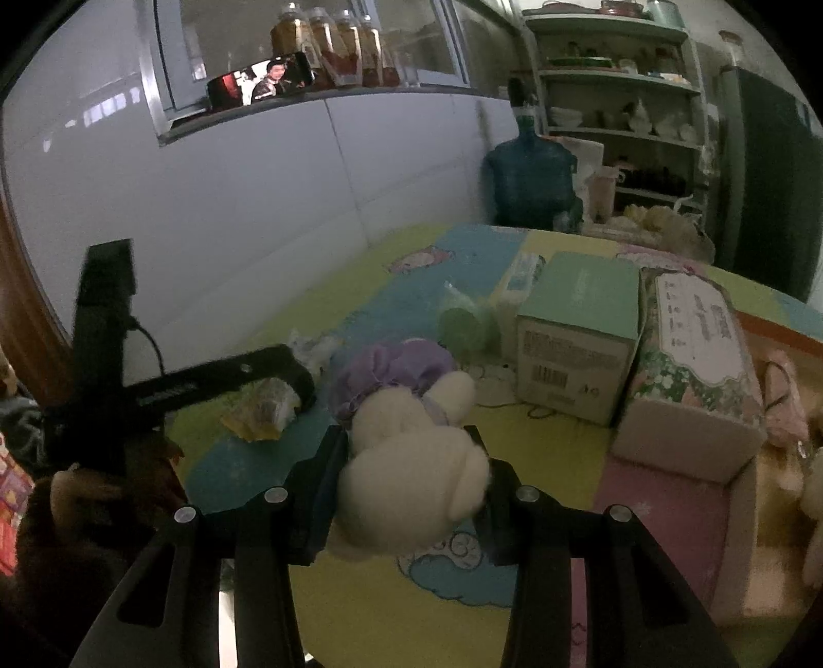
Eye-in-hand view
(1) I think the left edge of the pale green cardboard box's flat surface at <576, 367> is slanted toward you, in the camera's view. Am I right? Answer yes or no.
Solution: No.
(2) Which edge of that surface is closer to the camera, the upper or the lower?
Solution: Upper.
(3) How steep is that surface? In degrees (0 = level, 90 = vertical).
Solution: 89 deg.
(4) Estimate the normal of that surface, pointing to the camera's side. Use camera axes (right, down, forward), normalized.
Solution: [-0.58, 0.56, -0.60]
